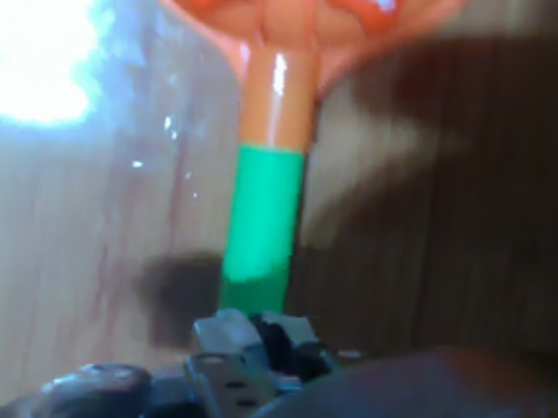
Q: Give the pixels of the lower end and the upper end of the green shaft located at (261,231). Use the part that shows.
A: (251,315) and (271,148)
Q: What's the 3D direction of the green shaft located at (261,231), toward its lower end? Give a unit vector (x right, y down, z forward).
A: (-0.12, 0.98, 0.18)
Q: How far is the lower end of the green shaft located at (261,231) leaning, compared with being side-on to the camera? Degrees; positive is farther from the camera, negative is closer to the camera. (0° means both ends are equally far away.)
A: 12
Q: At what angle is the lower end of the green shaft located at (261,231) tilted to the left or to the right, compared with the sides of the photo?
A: 7° to the left
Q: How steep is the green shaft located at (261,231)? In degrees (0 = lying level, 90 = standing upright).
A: 0°
